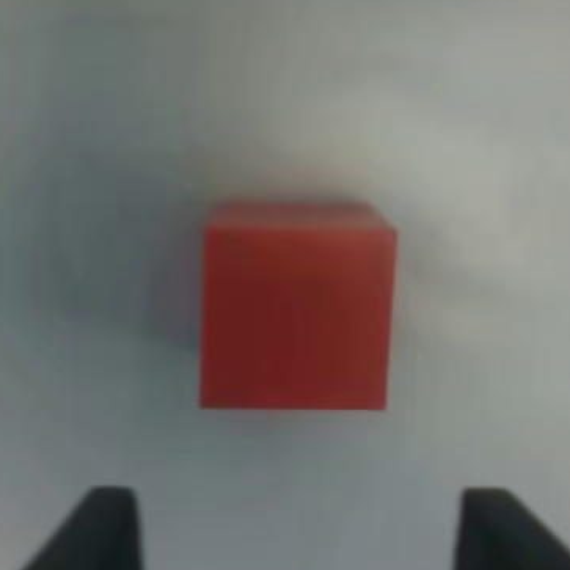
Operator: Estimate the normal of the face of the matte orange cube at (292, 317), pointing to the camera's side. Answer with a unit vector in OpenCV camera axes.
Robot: [-0.01, 0.25, -0.97]
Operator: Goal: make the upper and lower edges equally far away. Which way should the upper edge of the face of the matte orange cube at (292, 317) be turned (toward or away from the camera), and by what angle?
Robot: turn it 16° away from the camera
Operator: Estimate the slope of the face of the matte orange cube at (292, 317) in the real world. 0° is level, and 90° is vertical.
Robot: 1°
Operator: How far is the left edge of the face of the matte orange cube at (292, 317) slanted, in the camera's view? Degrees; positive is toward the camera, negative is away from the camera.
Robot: 0
